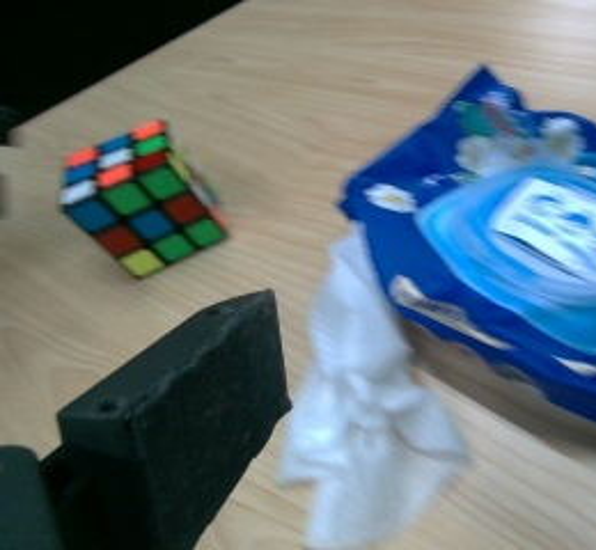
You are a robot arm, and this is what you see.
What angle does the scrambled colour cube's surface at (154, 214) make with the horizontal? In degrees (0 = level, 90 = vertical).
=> 87 degrees
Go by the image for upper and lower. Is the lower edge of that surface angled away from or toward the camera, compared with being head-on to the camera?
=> away
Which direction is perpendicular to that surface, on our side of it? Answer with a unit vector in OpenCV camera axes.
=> [0.23, 0.57, -0.79]
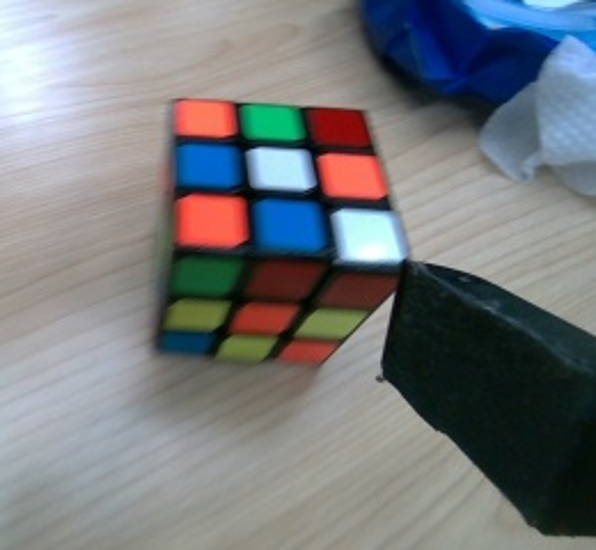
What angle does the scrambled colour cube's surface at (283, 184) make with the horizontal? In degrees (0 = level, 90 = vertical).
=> 0 degrees
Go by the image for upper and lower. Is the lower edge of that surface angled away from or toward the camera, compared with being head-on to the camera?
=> toward
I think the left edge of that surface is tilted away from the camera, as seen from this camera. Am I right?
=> no
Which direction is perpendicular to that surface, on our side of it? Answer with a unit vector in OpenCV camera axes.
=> [0.31, -0.54, -0.78]
